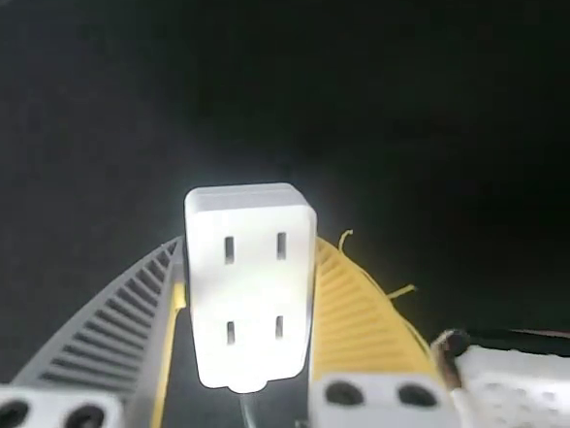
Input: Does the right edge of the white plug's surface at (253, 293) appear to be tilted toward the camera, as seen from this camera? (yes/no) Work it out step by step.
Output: Normal (right, down, forward): (0.19, 0.32, -0.93)
Result: No
